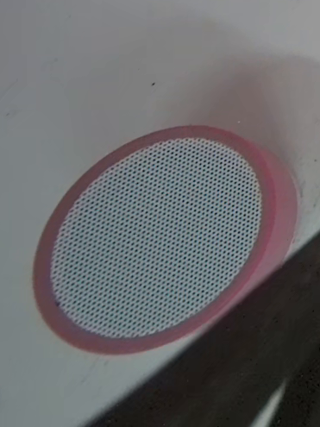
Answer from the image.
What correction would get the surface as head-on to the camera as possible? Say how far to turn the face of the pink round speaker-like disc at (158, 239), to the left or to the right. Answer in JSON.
{"turn": "right", "degrees": 16}

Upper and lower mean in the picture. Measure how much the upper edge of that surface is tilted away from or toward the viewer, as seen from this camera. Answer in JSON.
{"direction": "away", "degrees": 3}

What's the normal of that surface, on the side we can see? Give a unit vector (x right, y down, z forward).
x=-0.27, y=-0.07, z=-0.96

